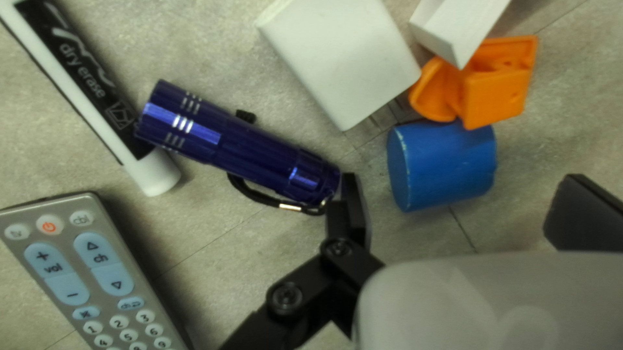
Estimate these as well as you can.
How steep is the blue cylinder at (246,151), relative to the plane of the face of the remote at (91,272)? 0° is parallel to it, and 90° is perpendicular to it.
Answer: 4°.
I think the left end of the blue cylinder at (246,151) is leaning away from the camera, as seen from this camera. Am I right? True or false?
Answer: False.
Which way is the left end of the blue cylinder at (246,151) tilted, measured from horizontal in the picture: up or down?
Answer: Up.
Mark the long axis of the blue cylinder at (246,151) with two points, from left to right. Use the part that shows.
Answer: (144,106) and (336,191)
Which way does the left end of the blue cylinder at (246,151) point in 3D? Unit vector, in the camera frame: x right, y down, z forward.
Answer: [-0.83, -0.37, -0.42]
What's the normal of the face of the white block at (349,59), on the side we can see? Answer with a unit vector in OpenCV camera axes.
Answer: [0.12, 0.56, -0.82]
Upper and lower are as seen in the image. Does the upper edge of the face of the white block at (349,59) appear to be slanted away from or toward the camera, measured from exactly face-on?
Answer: Toward the camera.
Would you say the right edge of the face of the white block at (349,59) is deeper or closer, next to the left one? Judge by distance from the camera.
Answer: Deeper.
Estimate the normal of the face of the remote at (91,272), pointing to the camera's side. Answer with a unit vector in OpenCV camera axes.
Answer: [0.13, 0.49, -0.86]
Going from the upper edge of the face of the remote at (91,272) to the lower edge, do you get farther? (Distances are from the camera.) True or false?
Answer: True.
